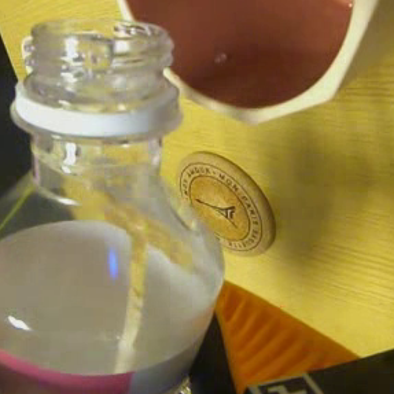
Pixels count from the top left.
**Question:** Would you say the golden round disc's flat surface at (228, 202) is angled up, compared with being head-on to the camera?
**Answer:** No.

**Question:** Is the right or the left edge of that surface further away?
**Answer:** Left.

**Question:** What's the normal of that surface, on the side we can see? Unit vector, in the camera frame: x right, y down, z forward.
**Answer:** (-0.73, 0.43, -0.52)

